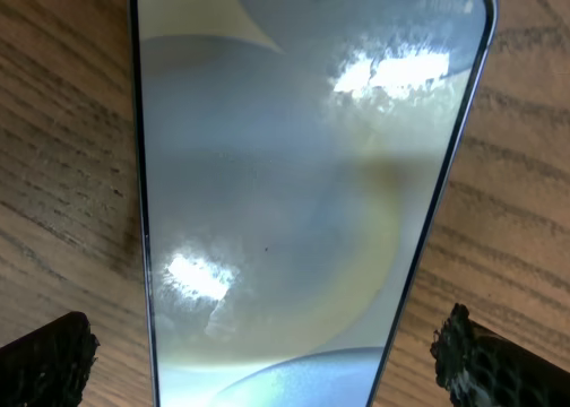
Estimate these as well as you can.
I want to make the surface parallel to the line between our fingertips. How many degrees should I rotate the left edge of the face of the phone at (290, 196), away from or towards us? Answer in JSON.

{"turn": "away", "degrees": 2}

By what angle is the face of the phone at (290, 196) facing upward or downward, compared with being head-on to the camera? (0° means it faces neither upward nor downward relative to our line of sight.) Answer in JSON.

{"direction": "down", "degrees": 22}

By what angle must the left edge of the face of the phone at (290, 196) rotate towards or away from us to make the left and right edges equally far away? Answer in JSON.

{"turn": "away", "degrees": 5}

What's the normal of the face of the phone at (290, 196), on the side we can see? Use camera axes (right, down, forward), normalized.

(0.07, 0.40, -0.92)

